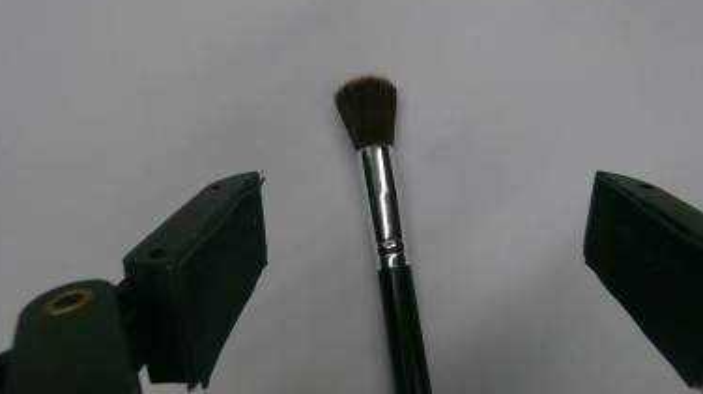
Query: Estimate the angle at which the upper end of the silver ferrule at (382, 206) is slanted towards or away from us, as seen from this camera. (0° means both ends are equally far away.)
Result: away from us by 13 degrees
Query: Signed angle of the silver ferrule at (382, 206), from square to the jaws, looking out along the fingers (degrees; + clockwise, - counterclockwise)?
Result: -11
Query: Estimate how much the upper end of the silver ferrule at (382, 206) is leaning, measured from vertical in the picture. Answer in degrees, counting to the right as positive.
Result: -10
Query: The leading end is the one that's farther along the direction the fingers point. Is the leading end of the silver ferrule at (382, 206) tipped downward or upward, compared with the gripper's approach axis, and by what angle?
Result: upward by 54 degrees
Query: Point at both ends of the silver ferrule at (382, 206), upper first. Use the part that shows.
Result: (372, 146) and (393, 267)
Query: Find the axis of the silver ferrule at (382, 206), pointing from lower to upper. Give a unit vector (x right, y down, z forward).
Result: [-0.14, -0.96, 0.26]
